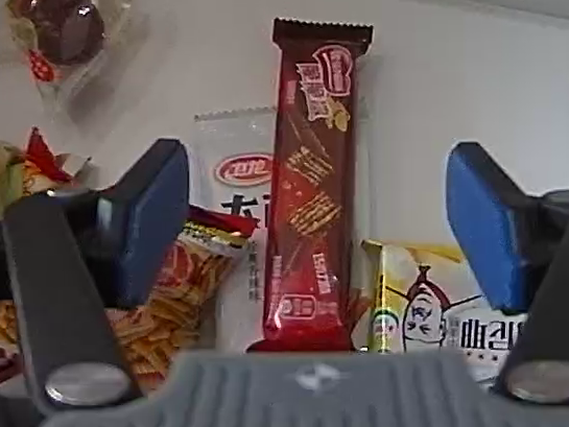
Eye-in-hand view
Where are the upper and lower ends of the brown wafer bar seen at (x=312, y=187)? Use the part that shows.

(x=319, y=20) and (x=306, y=352)

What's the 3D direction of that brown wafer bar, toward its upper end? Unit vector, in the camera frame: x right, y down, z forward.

x=0.05, y=-0.96, z=0.28

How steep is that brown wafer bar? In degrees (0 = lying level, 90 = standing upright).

1°

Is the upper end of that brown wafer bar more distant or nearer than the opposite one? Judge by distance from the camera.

more distant

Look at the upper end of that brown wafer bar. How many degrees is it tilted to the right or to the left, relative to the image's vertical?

2° to the right

